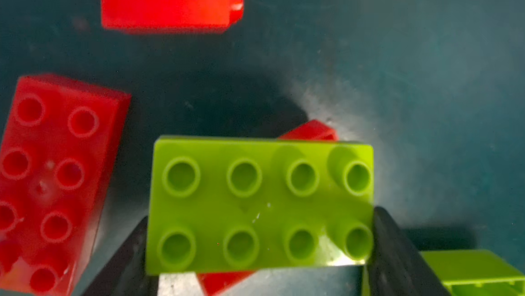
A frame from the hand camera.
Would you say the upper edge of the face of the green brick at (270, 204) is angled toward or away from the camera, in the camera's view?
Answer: toward
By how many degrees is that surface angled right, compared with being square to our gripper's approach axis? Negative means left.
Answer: 10
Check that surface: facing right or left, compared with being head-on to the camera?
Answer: right
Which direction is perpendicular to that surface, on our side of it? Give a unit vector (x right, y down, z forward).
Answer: [0.17, 0.15, -0.97]
